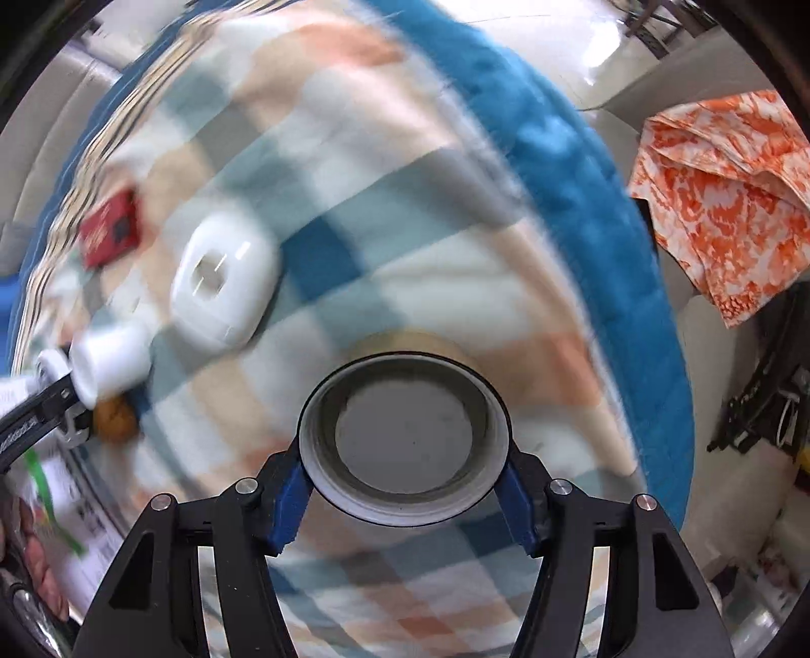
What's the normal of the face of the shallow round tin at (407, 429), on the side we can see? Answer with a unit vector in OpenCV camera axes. x=-0.05, y=0.07, z=-1.00
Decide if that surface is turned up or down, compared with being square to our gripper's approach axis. Up.
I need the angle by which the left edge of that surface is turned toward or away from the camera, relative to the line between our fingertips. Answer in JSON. {"direction": "away", "degrees": 4}
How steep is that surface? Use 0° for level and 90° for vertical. 4°.
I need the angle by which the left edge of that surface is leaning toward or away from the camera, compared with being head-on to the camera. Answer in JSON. {"direction": "away", "degrees": 3}
